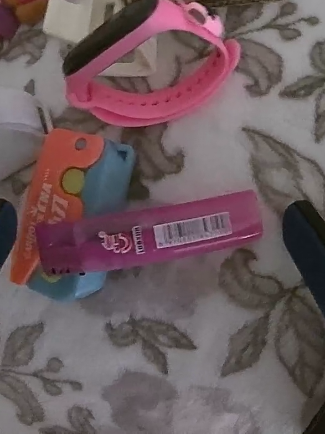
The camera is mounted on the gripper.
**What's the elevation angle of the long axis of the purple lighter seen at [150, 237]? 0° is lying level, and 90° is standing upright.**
18 degrees

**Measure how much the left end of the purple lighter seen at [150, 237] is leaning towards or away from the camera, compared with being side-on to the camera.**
0 degrees

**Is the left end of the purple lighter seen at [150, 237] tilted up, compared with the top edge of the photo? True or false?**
false

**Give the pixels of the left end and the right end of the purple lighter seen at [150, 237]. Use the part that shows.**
[38, 254] and [259, 211]

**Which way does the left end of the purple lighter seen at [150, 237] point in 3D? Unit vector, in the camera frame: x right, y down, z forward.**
[-0.98, 0.20, -0.04]

